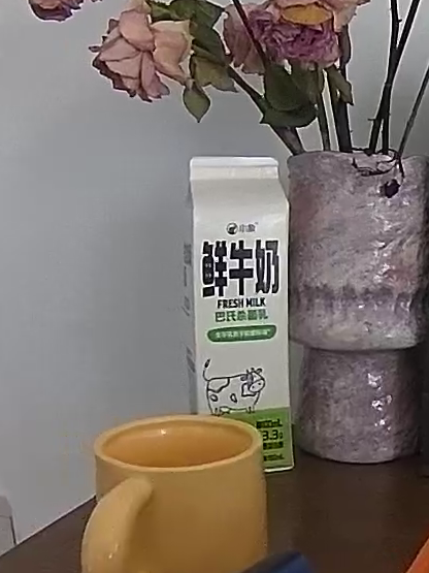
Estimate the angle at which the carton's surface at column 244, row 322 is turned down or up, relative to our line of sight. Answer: 8° down
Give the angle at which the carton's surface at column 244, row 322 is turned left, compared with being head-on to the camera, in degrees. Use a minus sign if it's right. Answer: -11
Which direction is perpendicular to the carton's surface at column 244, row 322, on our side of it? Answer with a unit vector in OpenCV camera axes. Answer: (0.15, 0.09, -0.98)
